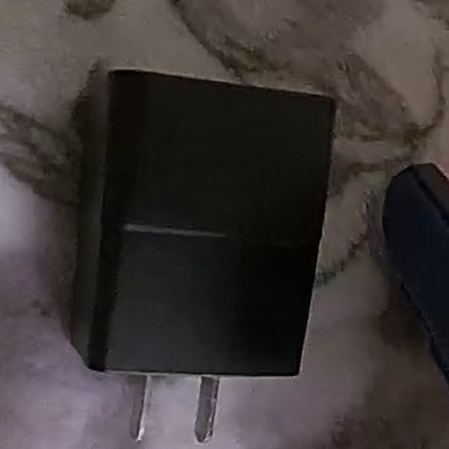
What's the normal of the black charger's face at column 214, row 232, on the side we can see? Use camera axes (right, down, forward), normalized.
x=0.30, y=0.05, z=-0.95
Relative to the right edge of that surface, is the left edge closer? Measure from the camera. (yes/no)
Yes.
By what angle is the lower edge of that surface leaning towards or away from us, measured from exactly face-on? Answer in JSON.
{"direction": "away", "degrees": 4}
